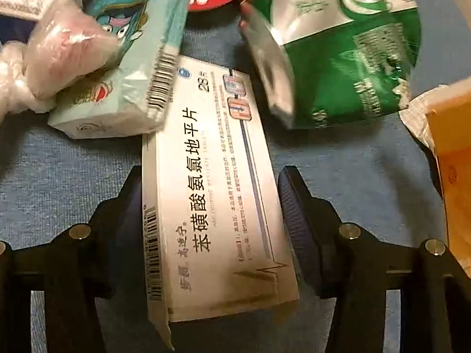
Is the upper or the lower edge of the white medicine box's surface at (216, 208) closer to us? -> The lower edge
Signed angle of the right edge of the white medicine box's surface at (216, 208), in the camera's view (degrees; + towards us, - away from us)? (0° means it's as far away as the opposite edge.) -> -24
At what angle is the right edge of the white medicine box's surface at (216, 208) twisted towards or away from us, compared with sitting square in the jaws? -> 22° away from us
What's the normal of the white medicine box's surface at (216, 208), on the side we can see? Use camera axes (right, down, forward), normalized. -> [0.45, -0.38, -0.81]
